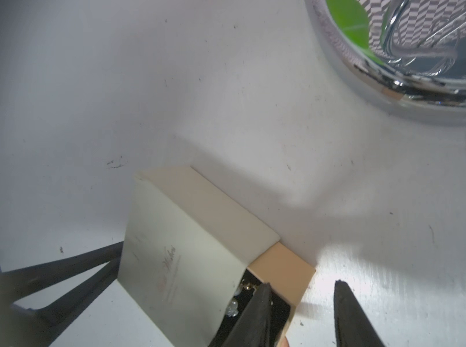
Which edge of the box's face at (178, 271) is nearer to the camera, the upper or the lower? upper
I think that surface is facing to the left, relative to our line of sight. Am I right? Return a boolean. true
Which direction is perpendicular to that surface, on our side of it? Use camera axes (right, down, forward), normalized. [-0.61, 0.08, -0.79]
